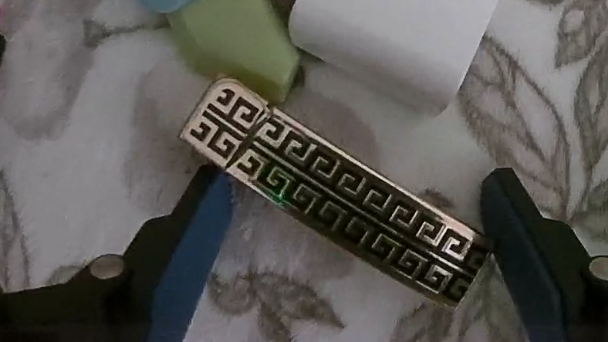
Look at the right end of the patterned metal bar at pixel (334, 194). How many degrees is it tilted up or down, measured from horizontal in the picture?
33° down.
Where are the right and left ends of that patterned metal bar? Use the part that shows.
(475, 278) and (199, 101)
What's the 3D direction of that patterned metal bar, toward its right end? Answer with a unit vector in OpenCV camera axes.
x=0.83, y=0.55, z=-0.04
